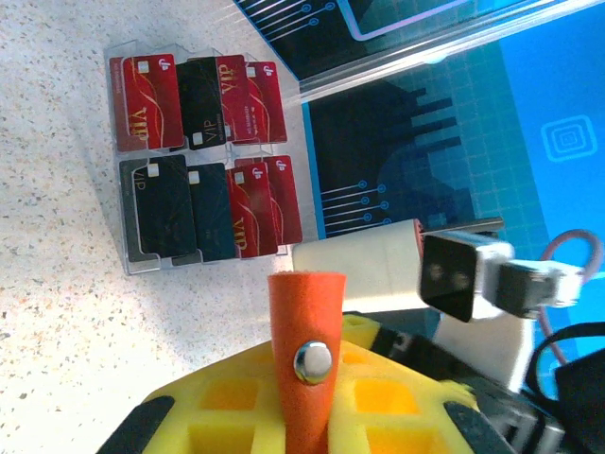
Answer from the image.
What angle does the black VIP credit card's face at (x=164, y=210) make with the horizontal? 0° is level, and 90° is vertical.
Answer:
60 deg
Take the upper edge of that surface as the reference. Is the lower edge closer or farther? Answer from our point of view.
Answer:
Closer
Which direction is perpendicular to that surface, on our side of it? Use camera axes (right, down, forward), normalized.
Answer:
x=0.13, y=-0.15, z=-0.98
